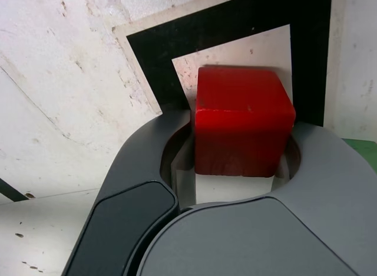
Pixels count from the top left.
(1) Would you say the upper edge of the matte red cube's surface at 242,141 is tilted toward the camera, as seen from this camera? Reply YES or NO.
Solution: YES
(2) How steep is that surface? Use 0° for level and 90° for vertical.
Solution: 6 degrees.
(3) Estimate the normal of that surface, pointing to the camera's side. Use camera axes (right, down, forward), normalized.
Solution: (-0.08, 0.58, -0.81)
